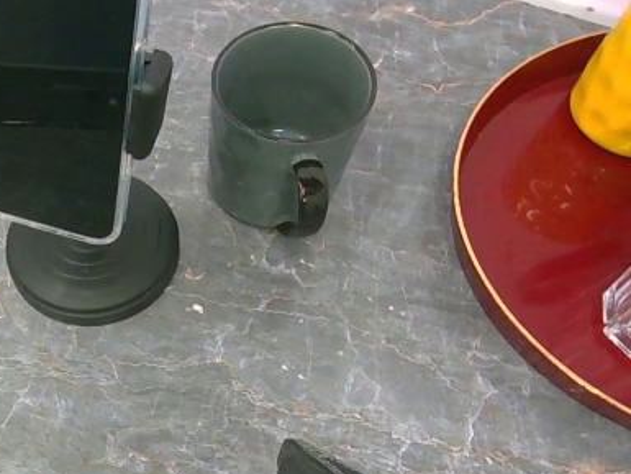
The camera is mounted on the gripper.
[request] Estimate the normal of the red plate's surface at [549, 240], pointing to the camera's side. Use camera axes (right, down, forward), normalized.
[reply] (0.24, -0.55, -0.80)
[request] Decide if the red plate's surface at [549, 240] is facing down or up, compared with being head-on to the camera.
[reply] Up
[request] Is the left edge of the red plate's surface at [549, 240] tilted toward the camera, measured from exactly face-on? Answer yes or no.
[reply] Yes
